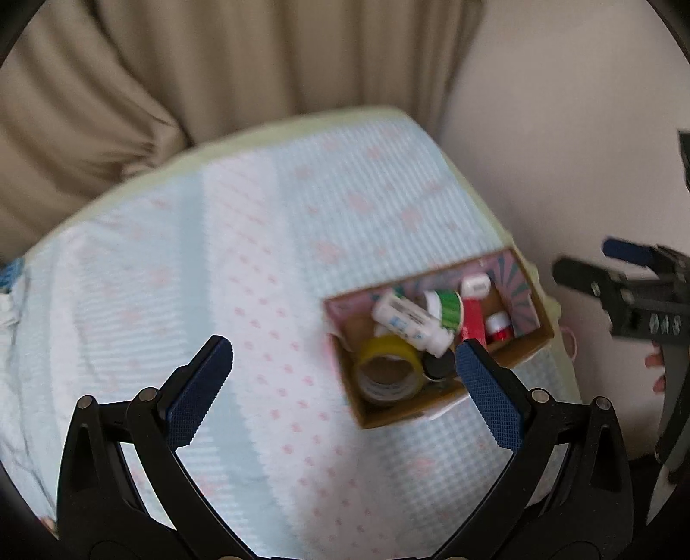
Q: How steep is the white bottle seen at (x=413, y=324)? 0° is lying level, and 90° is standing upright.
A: 2°
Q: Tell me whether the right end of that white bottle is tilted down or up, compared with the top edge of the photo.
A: Down
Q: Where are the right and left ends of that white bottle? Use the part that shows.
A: (x=448, y=348) and (x=377, y=300)
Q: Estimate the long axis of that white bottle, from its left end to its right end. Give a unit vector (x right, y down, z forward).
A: [0.81, 0.56, -0.20]
